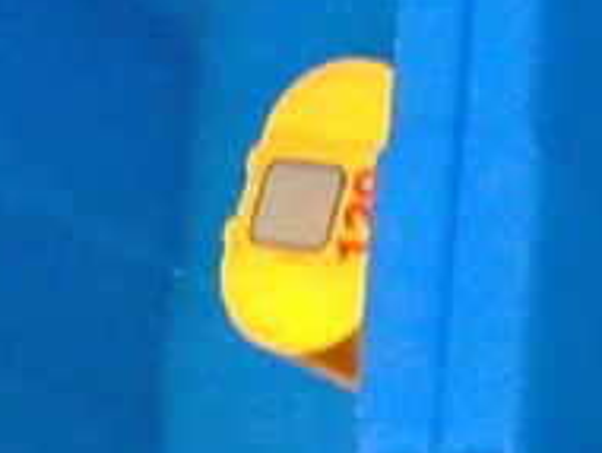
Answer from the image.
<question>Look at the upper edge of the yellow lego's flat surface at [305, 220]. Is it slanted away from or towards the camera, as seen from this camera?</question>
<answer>Away</answer>
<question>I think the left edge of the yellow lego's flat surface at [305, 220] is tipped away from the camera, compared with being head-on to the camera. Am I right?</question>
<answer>Yep</answer>
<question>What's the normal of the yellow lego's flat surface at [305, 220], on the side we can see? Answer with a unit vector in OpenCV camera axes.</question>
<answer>[-0.57, -0.37, -0.73]</answer>
